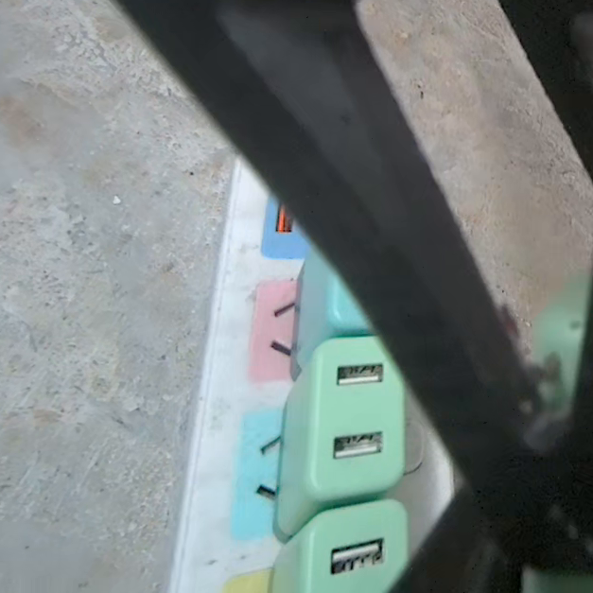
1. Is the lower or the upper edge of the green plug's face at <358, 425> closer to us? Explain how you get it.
Normal (right, down, forward): x=0.12, y=-0.41, z=-0.90
Result: lower
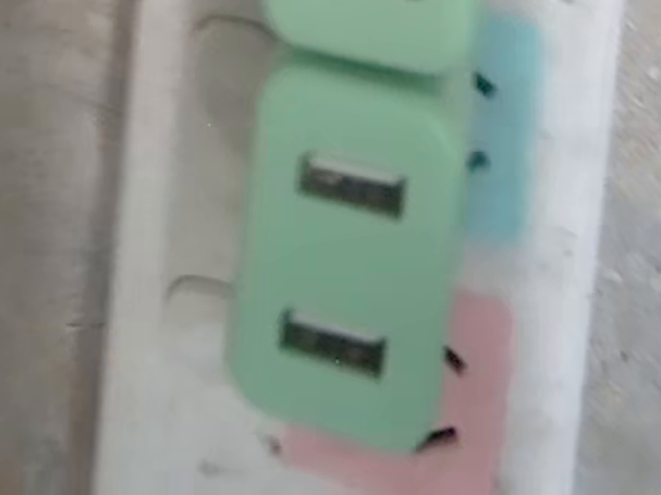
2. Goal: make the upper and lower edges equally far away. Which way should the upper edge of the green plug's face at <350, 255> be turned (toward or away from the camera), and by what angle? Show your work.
Normal (right, down, forward): x=-0.12, y=0.47, z=-0.87
Result: turn it away from the camera by 29°
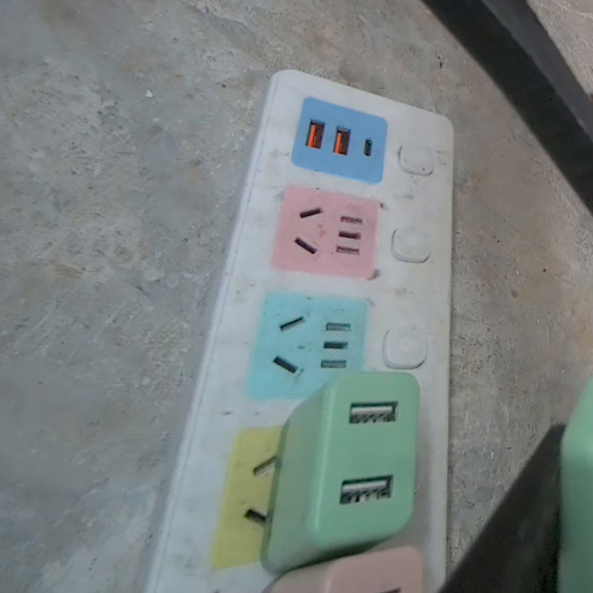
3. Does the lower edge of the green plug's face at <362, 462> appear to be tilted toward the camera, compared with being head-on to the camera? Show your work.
Normal (right, down, forward): x=0.19, y=-0.35, z=-0.92
Result: yep
